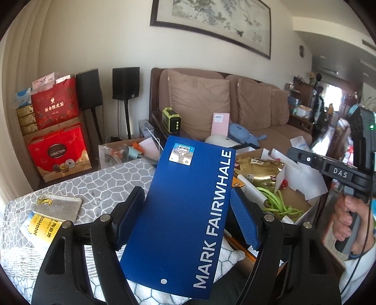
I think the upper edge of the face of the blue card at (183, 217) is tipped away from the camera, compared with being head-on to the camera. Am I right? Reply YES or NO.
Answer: YES
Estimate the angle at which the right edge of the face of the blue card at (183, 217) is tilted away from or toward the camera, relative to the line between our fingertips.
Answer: 3° away from the camera
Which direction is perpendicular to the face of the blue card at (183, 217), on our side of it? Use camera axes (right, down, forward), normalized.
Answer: (0.07, -0.59, -0.80)
